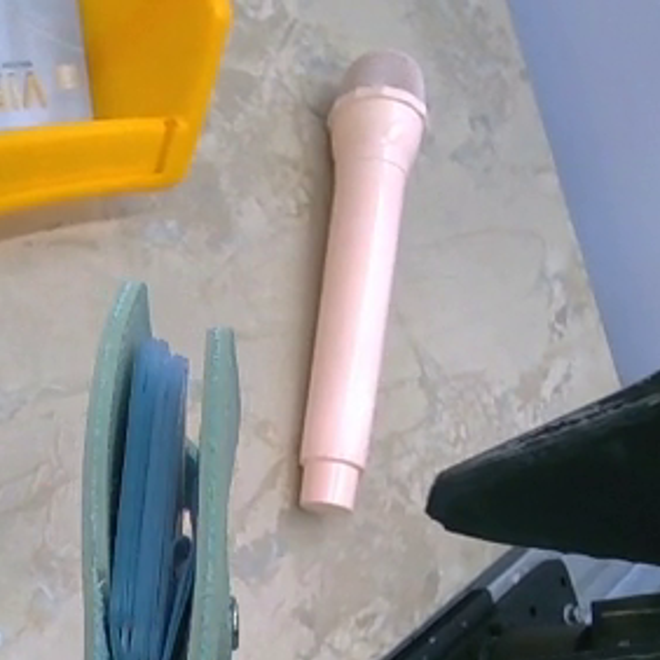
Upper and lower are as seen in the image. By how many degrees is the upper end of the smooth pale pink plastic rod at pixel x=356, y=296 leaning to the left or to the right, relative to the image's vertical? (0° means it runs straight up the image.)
To the right by 8 deg.
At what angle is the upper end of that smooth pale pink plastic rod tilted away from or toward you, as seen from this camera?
Away from me by 28 deg.
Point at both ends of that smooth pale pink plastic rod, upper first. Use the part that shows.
x=388, y=52 and x=327, y=511
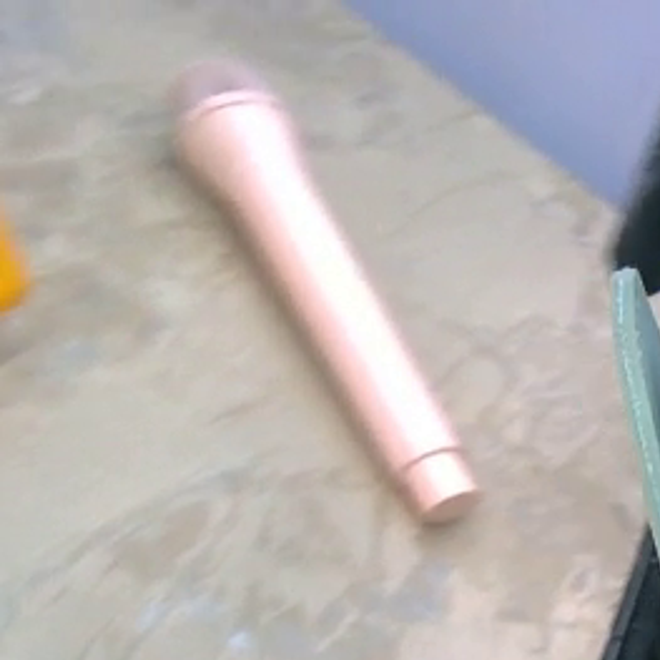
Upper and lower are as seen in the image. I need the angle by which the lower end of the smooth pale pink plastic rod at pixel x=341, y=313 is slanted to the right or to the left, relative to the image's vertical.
To the right by 31 deg.
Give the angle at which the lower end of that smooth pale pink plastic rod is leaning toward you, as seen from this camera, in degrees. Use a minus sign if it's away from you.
35
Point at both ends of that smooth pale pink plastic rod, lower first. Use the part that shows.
x=461, y=515 and x=193, y=66
